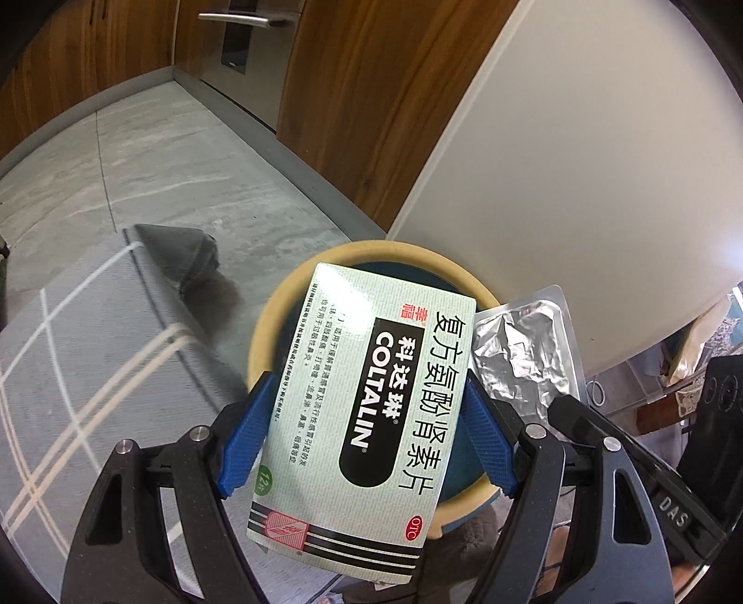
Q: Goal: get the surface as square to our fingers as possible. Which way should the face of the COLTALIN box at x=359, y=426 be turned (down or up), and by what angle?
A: Turn it 39 degrees down
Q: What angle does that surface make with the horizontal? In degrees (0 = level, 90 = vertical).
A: 17 degrees
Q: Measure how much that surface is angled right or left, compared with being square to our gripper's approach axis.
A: 0 degrees
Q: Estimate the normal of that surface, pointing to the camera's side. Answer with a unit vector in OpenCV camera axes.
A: (0.03, -0.42, -0.91)
